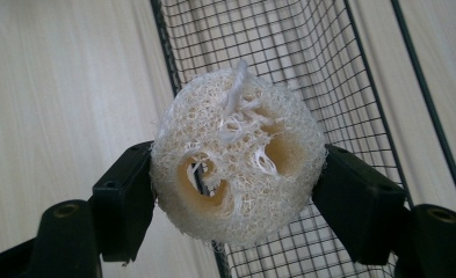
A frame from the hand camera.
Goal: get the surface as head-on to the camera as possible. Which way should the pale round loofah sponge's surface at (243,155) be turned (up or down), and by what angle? Turn it 10 degrees up
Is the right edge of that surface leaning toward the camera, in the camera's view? No
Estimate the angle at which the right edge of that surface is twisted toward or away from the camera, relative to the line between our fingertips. 2 degrees away
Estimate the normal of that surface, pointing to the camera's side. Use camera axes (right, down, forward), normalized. x=0.11, y=0.11, z=-0.99
